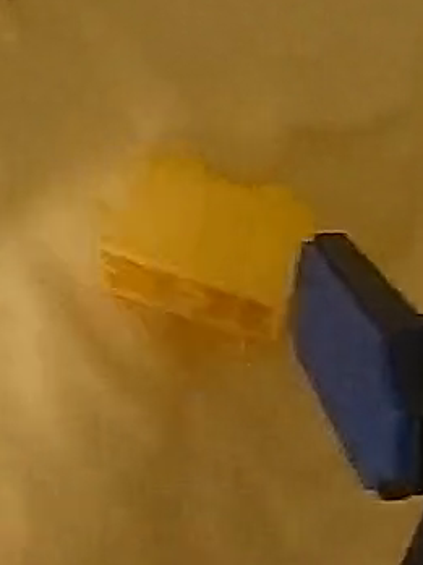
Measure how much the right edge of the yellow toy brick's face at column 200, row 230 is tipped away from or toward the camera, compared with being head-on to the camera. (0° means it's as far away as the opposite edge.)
2° away
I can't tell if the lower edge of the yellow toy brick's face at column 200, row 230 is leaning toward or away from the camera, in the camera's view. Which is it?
Toward
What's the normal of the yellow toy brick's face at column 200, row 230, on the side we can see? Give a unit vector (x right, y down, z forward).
(0.04, -0.41, -0.91)
